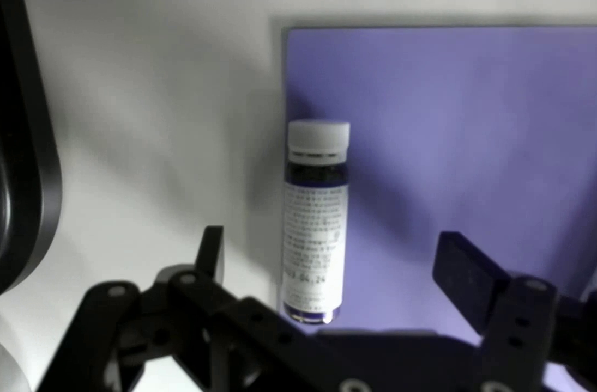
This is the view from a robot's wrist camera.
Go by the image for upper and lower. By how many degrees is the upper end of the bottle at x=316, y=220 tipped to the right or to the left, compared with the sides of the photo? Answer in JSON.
{"direction": "right", "degrees": 2}
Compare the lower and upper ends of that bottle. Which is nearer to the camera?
Upper
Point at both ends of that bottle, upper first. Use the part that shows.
x=319, y=120 and x=312, y=324
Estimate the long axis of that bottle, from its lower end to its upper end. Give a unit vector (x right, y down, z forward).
[0.02, -0.98, -0.22]
